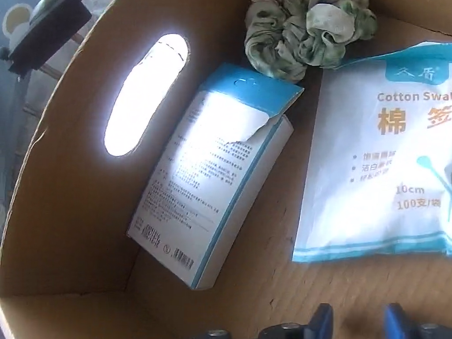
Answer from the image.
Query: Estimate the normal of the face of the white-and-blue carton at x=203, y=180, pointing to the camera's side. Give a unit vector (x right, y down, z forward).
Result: x=-0.48, y=-0.26, z=-0.84
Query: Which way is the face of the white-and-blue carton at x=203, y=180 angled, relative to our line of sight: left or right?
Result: left
